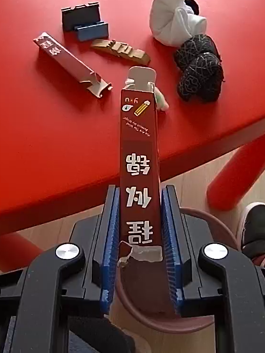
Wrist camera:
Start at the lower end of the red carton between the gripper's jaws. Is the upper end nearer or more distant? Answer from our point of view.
more distant
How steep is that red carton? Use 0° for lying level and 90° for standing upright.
4 deg
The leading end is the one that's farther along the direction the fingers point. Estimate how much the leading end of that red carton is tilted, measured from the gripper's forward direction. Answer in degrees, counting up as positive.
44
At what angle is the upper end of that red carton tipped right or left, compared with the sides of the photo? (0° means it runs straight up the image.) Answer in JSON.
{"direction": "left", "degrees": 1}
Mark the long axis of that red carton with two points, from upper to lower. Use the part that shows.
138,66 and 141,247
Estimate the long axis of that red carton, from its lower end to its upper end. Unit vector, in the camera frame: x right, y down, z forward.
[-0.01, -0.94, 0.35]
